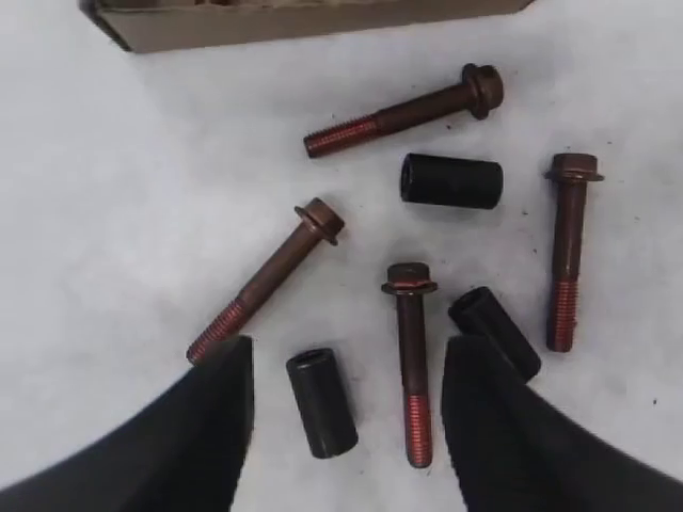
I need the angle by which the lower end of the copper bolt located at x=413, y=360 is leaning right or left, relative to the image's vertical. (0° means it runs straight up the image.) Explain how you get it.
Ends: lower x=420, y=467; upper x=407, y=262
Result: right by 4 degrees
